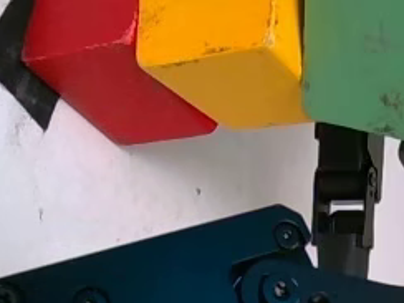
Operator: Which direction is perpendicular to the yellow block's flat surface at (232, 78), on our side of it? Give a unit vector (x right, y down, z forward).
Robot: (-0.09, 0.93, -0.36)
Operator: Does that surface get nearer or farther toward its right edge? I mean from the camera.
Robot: nearer
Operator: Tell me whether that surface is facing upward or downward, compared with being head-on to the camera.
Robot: down
